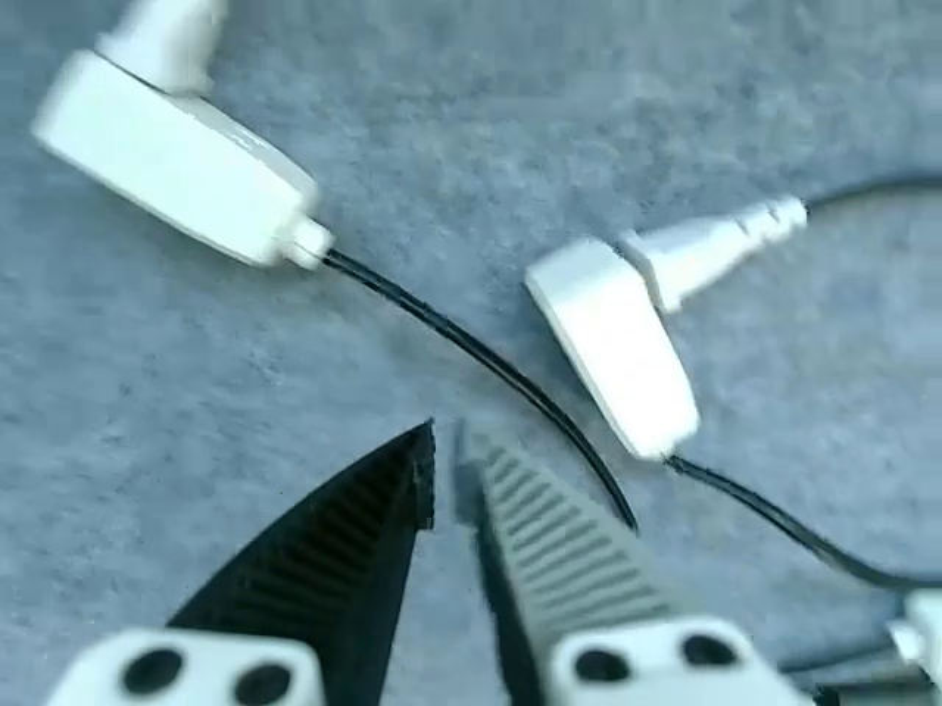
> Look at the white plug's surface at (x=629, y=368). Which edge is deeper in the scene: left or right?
Right
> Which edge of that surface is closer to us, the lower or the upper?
Upper
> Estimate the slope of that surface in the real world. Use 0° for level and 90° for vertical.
11 deg
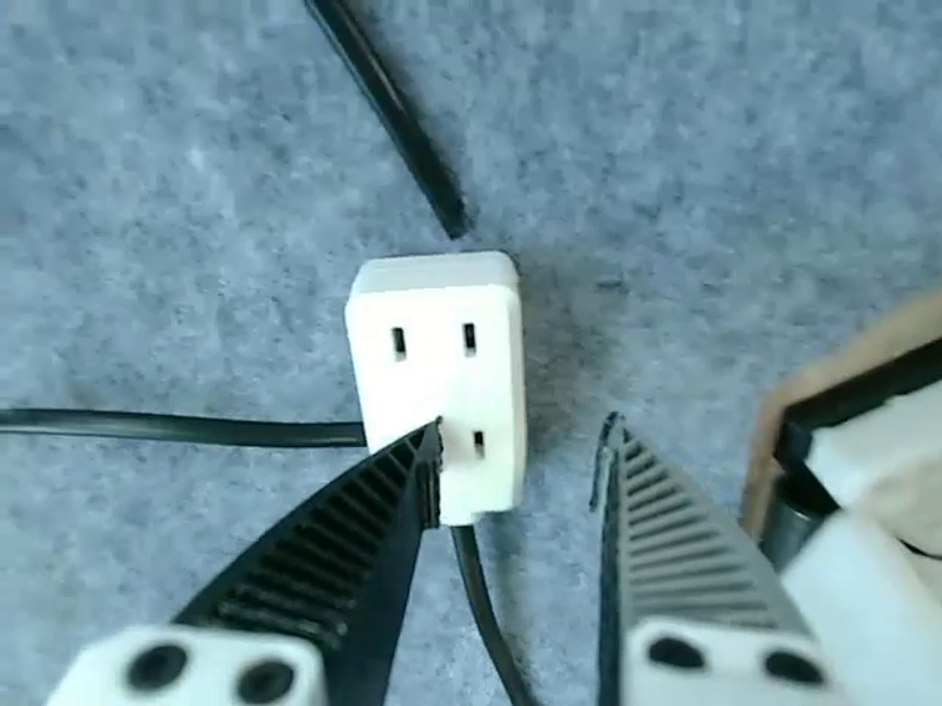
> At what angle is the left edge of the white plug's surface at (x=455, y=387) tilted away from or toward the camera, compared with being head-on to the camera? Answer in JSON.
{"direction": "away", "degrees": 4}
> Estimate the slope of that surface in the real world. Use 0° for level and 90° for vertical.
3 deg
